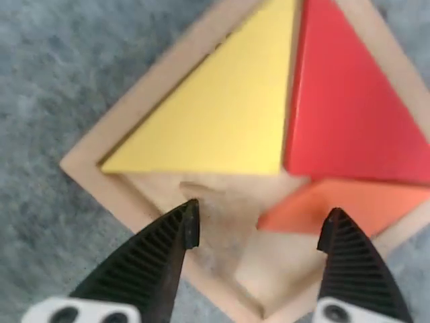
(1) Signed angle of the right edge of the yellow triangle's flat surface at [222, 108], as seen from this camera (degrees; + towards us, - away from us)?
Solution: -3
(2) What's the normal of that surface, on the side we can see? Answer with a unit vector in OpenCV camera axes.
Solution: [0.03, 0.26, -0.96]
